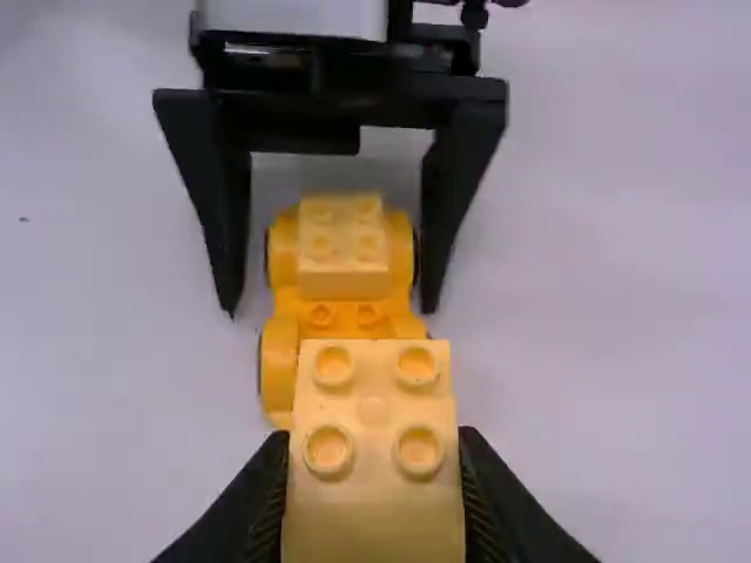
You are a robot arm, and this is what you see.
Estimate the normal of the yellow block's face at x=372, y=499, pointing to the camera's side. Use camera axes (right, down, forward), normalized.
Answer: x=0.02, y=-0.50, z=-0.87
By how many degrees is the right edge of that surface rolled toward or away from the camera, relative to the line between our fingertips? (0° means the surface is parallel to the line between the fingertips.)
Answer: 2 degrees away.
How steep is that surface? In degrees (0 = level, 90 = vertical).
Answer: 4 degrees.
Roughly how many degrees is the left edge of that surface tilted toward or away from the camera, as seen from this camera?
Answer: 1 degree toward.
